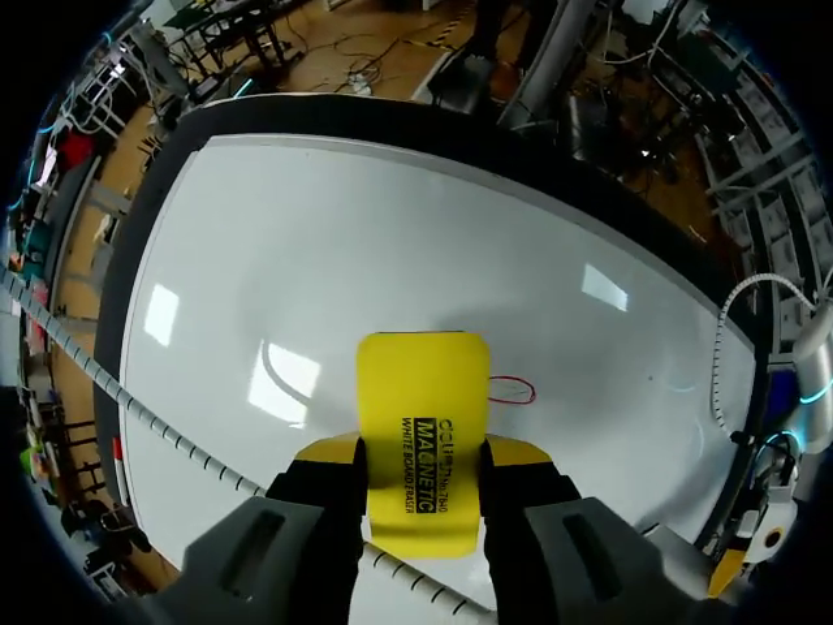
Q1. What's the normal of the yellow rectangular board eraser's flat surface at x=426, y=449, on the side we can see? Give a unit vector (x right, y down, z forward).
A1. (-0.04, -0.12, -0.99)

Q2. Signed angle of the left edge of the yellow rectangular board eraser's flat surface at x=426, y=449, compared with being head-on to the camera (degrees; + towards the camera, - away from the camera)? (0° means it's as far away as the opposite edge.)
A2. 0

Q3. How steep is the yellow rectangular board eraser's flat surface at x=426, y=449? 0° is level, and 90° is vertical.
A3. 2 degrees.

